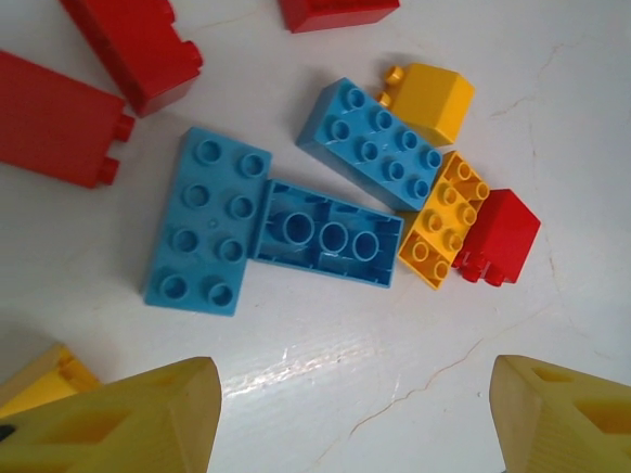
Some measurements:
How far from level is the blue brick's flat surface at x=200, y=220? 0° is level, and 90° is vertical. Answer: 2°
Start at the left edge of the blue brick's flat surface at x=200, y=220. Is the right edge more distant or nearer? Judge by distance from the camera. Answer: more distant
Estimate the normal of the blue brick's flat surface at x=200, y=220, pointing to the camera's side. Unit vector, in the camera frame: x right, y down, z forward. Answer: x=0.42, y=0.02, z=-0.91
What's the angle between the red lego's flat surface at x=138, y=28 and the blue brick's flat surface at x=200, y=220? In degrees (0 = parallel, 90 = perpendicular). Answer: 2°
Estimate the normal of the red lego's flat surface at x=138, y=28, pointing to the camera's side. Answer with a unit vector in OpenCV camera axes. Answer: x=0.43, y=0.04, z=-0.90
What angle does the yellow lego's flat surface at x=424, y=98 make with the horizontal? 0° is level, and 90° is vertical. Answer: 47°
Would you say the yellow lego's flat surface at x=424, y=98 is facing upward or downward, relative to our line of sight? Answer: up
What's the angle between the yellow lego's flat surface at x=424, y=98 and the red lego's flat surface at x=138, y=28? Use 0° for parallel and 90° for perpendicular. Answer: 46°
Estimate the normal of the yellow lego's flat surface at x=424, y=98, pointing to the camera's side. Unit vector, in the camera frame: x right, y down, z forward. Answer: x=-0.29, y=-0.28, z=-0.92
